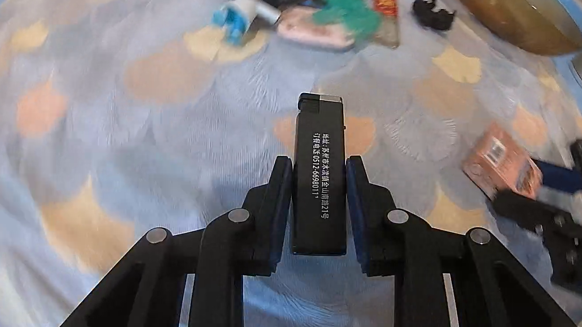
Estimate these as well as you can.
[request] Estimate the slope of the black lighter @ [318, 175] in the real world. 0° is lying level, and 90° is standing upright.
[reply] 2°
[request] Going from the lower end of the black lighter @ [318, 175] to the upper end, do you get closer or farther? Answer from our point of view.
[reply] Farther
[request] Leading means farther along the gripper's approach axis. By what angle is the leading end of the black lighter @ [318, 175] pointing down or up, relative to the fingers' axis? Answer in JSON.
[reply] {"direction": "up", "degrees": 40}
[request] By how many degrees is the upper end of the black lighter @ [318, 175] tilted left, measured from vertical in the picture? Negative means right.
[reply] 1
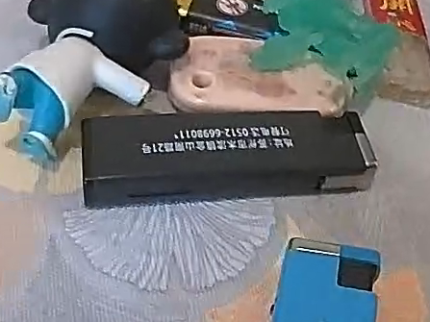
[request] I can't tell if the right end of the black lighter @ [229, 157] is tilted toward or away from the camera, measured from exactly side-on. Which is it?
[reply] Away
